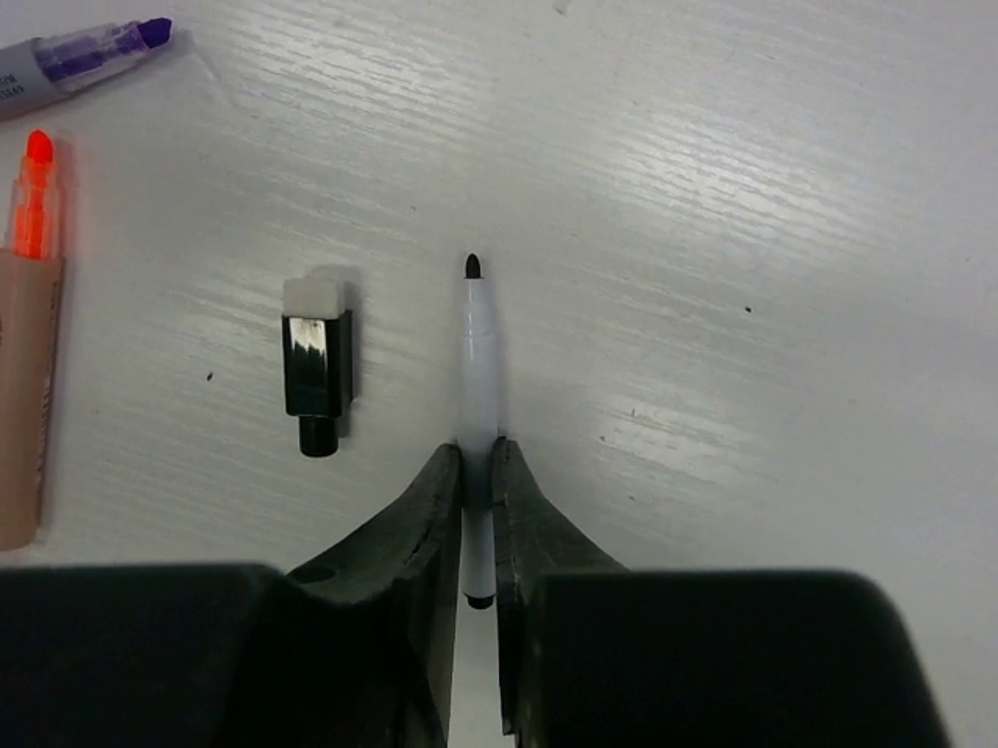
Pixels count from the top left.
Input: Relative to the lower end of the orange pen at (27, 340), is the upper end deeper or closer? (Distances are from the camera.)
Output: Closer.
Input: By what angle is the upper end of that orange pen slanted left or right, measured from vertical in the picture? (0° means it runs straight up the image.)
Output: Right by 3 degrees.
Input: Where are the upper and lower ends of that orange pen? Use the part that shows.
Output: (38, 130) and (16, 548)
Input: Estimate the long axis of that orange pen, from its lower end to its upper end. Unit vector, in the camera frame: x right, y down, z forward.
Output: x=0.27, y=-0.92, z=-0.29
